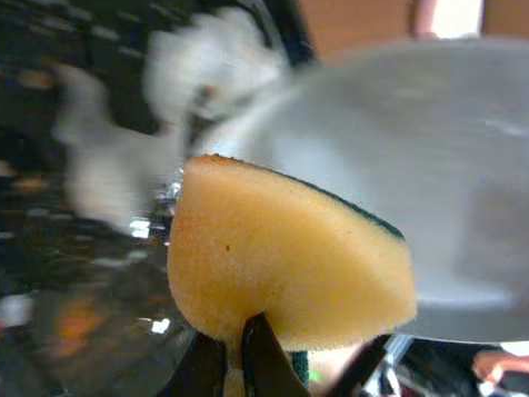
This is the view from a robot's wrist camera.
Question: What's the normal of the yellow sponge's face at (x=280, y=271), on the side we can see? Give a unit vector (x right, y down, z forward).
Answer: (0.12, 0.18, -0.98)

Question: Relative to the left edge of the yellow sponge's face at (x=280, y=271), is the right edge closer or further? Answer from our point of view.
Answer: further

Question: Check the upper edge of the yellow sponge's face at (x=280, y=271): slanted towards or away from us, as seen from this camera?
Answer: towards

